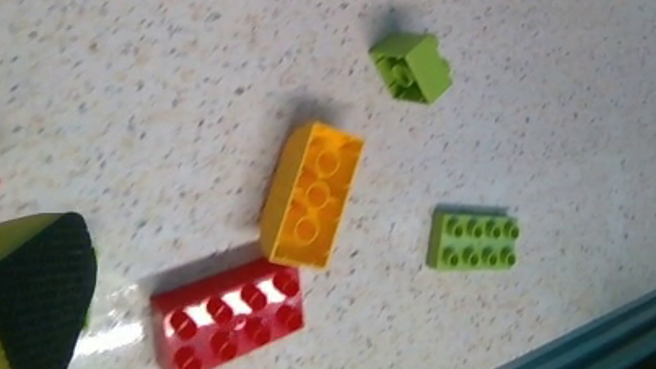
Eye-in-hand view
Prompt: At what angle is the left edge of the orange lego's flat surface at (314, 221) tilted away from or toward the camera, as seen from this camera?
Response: 26 deg toward.

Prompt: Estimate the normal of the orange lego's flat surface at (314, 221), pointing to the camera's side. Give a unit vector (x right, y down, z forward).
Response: [0.46, 0.11, -0.88]

